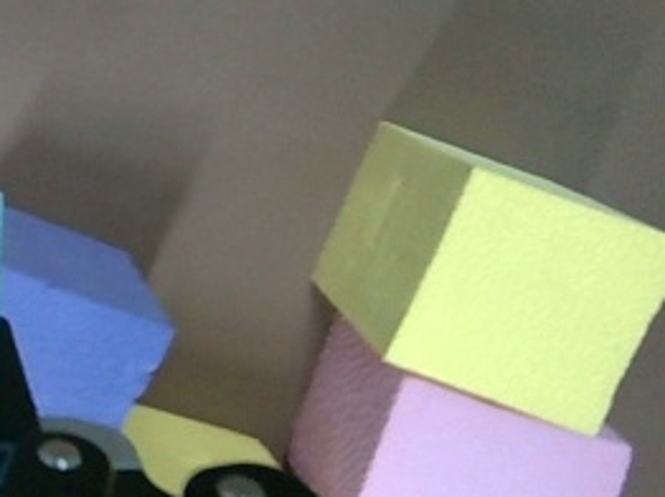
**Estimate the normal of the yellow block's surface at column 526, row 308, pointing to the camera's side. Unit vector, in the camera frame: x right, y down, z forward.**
x=0.38, y=0.32, z=-0.87

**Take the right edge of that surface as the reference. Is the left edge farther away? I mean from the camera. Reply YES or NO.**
NO

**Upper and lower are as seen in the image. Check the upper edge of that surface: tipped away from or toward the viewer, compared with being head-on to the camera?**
Toward

